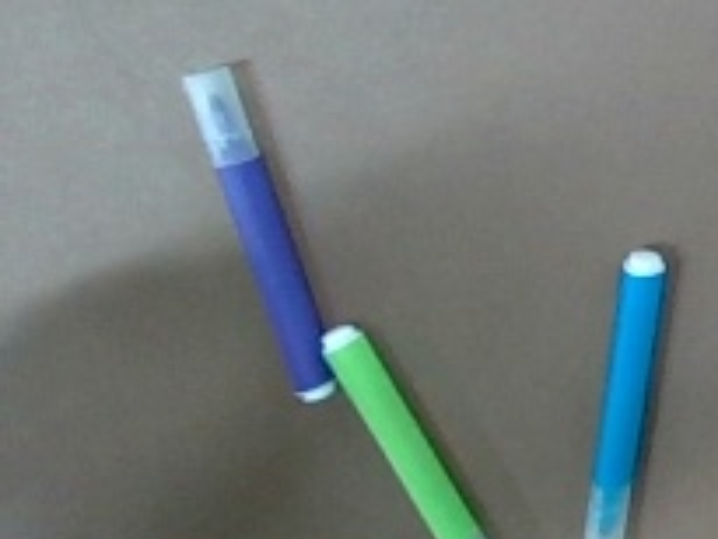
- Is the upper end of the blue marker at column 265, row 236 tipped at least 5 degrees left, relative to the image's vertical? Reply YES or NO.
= YES
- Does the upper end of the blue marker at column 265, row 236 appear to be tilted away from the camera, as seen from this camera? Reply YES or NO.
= NO
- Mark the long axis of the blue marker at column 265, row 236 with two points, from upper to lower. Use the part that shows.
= column 207, row 70 and column 323, row 398
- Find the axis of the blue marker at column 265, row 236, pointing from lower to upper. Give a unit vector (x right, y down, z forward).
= [-0.30, -0.93, -0.21]
